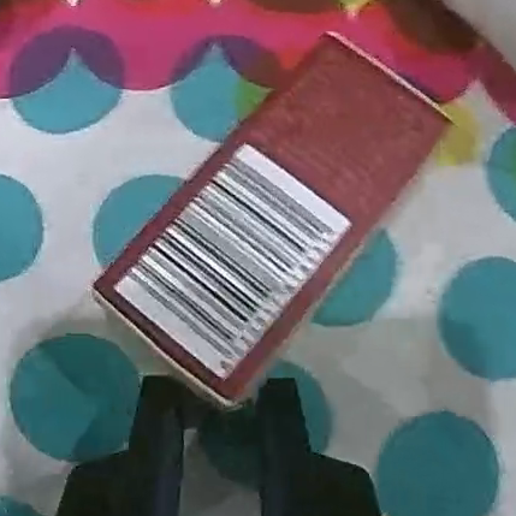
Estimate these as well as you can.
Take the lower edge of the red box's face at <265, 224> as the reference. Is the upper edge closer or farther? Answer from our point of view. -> Farther
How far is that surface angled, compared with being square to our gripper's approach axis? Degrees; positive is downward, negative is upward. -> -34
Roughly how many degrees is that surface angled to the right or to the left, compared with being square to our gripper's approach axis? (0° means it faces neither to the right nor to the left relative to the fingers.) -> 2° right
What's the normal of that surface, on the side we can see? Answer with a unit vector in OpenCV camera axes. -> [0.08, -0.27, -0.96]
